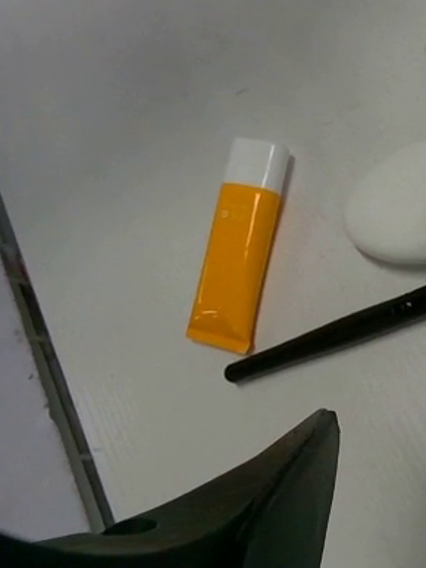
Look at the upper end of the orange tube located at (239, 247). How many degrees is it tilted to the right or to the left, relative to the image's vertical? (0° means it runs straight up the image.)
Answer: to the right by 13°
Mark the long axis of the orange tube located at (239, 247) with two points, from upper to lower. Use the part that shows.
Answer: (264, 139) and (216, 350)
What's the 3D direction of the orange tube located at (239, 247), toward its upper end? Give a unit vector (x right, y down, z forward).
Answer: [0.22, -0.97, -0.03]
